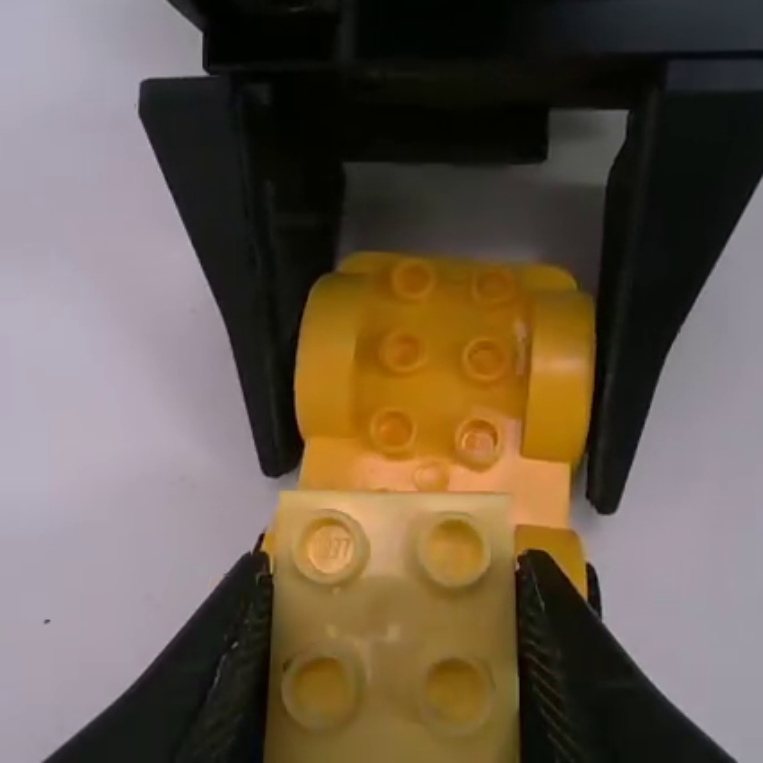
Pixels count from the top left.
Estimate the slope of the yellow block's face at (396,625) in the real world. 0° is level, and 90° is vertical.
2°.

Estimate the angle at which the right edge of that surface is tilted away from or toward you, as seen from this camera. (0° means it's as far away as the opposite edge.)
Toward me by 4°.

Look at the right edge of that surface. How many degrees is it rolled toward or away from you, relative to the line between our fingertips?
Toward me by 5°.

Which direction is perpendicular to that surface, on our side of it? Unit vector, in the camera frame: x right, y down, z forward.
x=-0.08, y=-0.31, z=-0.95

